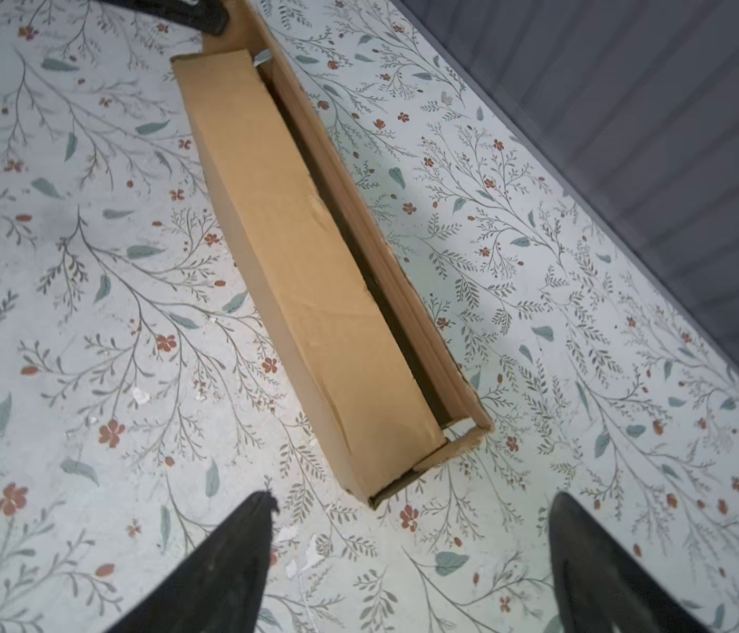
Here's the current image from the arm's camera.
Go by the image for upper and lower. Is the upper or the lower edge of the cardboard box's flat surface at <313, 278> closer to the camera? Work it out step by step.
Normal (right, down, forward): [0.10, -0.31, -0.95]
Result: Lower.
